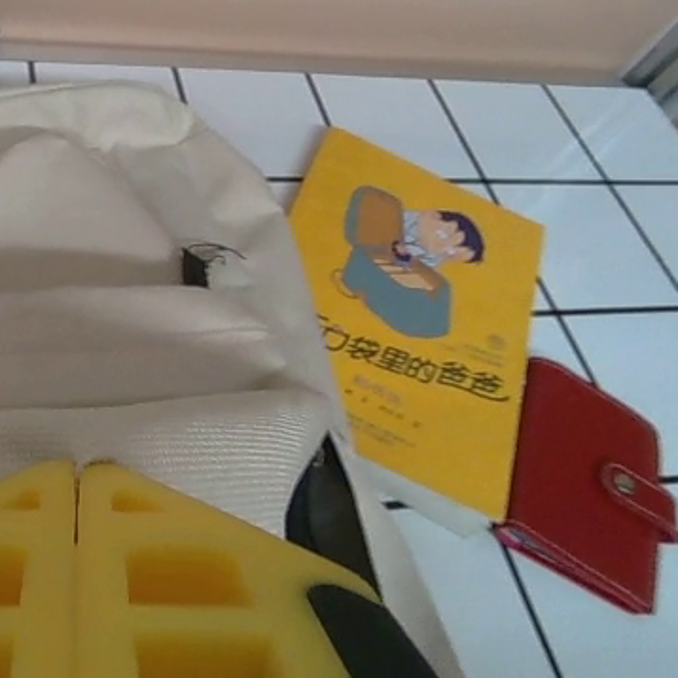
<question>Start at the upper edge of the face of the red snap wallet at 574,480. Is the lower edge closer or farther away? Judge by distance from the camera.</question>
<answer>closer</answer>
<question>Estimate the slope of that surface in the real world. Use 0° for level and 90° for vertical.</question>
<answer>4 deg</answer>
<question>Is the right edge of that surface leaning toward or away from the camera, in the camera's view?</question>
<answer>away from the camera</answer>
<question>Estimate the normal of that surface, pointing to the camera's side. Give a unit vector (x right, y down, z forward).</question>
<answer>x=0.49, y=-0.42, z=-0.76</answer>
